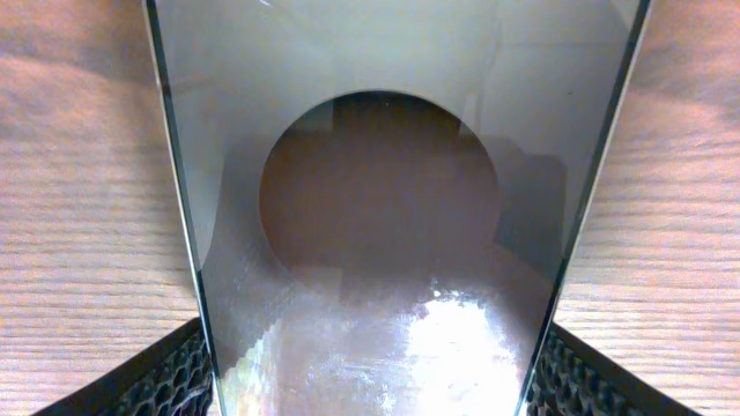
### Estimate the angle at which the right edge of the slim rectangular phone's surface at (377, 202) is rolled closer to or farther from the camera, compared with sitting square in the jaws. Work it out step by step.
Normal (right, down, forward): [0.00, 0.35, -0.94]
Line between the fingertips: [1.00, 0.01, -0.01]
Result: 0 degrees

